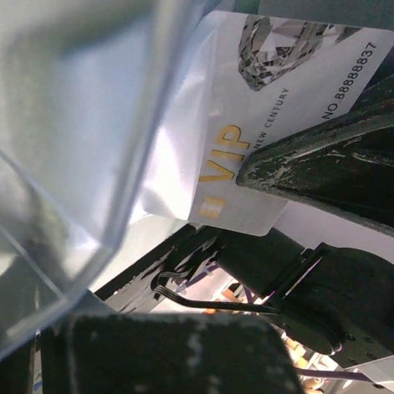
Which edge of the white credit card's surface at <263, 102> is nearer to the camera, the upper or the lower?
the upper edge
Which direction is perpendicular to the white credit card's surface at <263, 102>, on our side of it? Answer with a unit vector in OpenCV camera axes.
(-0.11, 0.56, -0.82)
